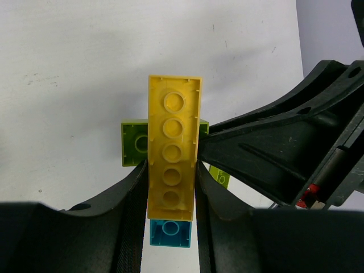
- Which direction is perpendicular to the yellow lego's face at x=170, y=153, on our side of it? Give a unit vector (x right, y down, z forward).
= (-0.01, 0.24, -0.97)
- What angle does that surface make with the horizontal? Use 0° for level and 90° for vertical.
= 38 deg
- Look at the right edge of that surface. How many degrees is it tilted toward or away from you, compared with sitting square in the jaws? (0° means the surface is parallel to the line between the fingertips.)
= 0 deg
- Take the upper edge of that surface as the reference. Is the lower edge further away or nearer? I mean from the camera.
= further away
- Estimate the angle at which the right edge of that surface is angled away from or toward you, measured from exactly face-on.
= toward me by 3 deg
